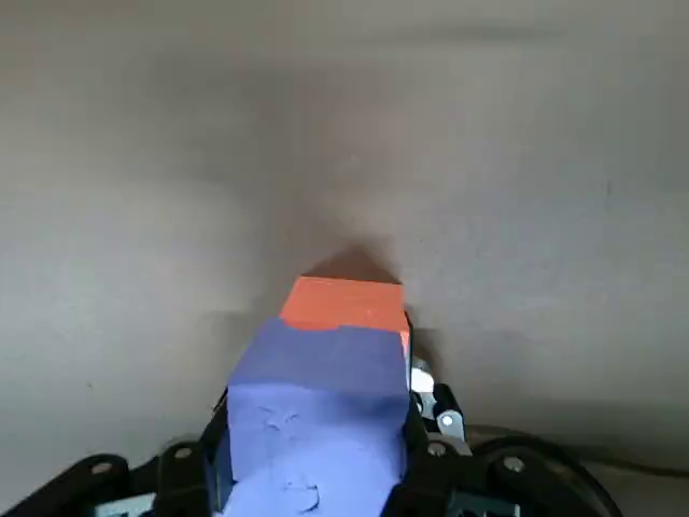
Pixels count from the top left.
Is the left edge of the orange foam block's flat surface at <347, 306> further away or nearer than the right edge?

nearer

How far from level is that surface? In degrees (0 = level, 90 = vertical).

85 degrees

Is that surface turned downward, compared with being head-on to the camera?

no

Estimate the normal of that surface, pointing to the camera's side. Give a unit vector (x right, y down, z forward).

(0.08, -0.97, -0.24)

